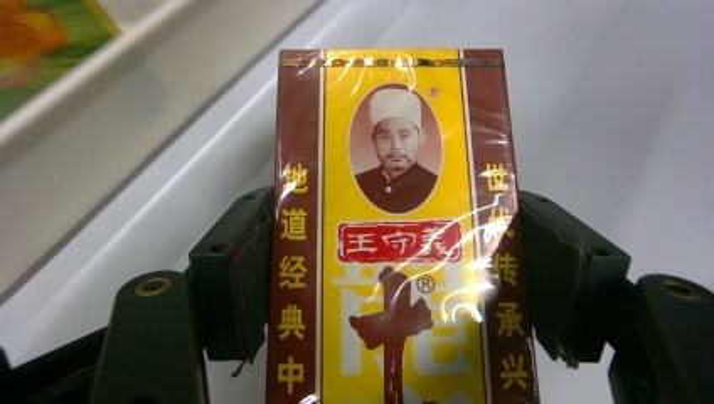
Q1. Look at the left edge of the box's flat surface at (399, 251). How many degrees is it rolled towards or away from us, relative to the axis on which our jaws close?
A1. towards by 1°

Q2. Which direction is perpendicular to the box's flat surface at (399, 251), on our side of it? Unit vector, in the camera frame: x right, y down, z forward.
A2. x=0.01, y=-0.23, z=-0.97

